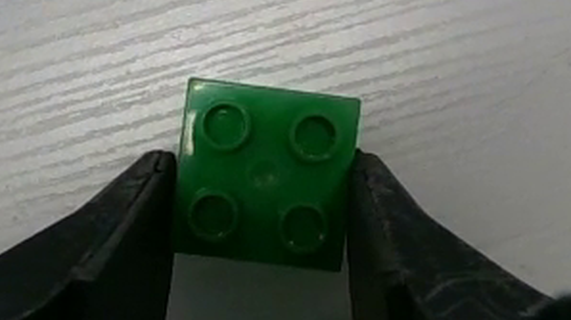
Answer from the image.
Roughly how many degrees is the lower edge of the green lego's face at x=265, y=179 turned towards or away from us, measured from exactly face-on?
Away by 8°.

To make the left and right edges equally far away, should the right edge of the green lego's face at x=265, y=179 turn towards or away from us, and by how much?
Turn it away from us by 2°.

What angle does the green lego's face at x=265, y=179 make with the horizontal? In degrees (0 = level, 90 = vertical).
6°.

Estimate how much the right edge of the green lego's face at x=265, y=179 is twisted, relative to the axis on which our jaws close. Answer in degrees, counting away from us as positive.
0

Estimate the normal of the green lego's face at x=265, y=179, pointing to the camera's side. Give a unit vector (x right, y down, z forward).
(-0.01, 0.11, -0.99)

